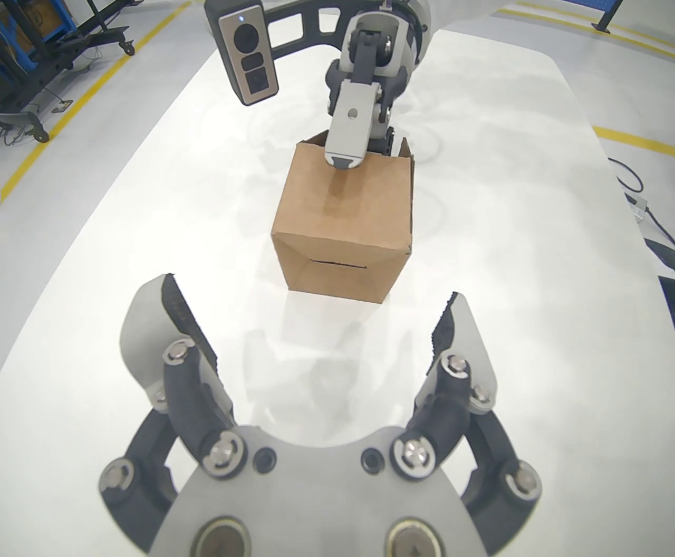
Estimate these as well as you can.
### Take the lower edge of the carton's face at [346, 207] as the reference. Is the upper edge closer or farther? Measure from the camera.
Farther.

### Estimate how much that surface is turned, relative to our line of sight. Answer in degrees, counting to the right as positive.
6

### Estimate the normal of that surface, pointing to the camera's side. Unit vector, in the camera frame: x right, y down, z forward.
x=0.06, y=-0.41, z=-0.91

